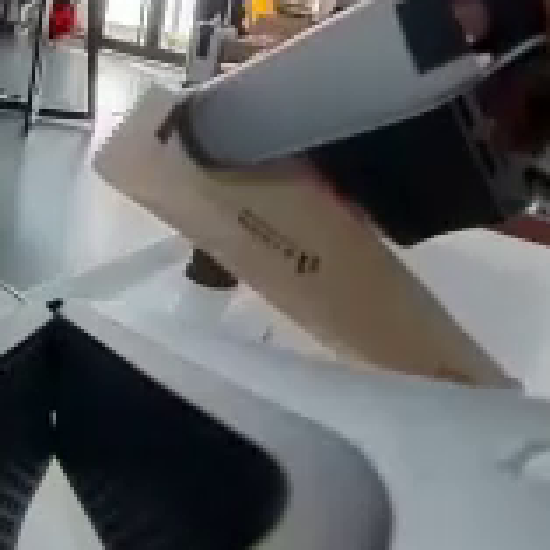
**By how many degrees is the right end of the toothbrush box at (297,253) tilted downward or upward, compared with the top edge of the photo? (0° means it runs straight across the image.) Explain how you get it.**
Ends: right (507,388); left (111,129)
Result: downward by 33 degrees

